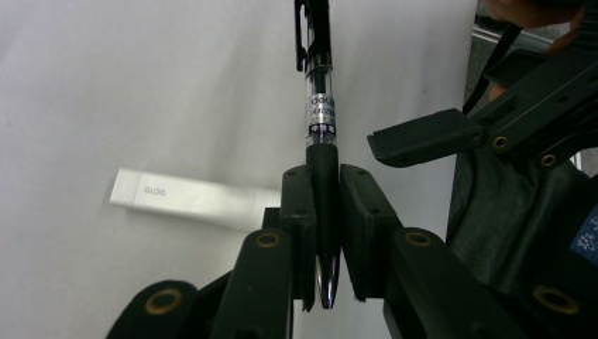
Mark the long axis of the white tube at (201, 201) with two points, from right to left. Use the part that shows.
(278, 214) and (114, 185)
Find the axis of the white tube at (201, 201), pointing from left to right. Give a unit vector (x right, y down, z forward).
x=0.98, y=0.18, z=0.07
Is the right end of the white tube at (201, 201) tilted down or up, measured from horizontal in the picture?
down
